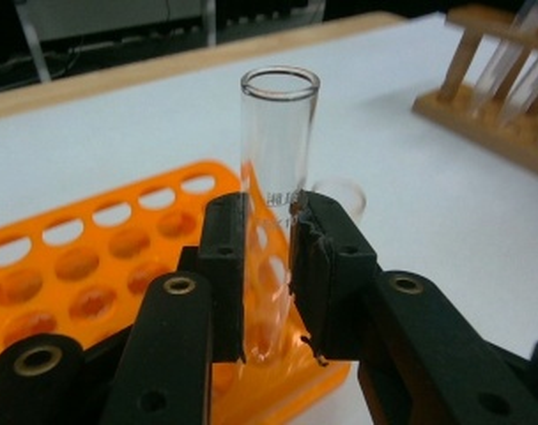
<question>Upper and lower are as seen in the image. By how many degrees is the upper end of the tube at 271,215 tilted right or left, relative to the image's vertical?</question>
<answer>right by 5 deg</answer>
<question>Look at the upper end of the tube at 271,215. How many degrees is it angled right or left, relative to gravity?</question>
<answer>left by 1 deg</answer>
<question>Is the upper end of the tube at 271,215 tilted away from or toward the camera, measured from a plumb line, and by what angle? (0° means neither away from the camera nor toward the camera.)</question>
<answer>away by 11 deg</answer>
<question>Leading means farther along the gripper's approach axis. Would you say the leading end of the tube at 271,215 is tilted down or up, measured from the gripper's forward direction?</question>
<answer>down</answer>
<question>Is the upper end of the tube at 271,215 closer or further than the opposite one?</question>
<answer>closer</answer>
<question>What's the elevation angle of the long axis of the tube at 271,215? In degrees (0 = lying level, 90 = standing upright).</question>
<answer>79 deg</answer>
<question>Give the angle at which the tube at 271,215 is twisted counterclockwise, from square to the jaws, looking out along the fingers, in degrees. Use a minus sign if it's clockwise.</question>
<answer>-1</answer>
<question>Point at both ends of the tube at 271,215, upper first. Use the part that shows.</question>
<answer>285,67 and 258,363</answer>
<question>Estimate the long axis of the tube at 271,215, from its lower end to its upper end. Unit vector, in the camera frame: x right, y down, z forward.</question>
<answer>x=0.07, y=-0.84, z=-0.54</answer>
